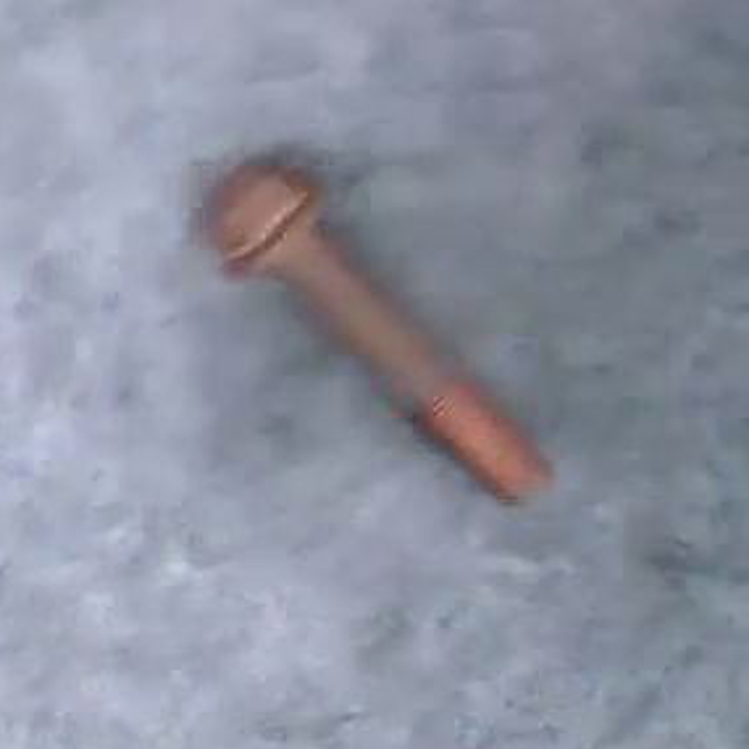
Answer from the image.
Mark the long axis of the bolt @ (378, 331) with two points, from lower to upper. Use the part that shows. (536, 493) and (226, 175)
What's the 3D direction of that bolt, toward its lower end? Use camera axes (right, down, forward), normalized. x=0.59, y=0.63, z=0.50
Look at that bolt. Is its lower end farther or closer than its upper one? farther
